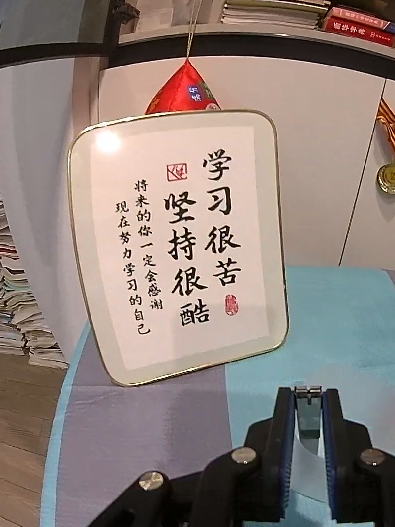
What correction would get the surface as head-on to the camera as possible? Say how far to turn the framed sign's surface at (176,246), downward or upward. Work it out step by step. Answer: Normal (right, down, forward): x=0.14, y=0.12, z=-0.98
Result: Turn it up by 4 degrees
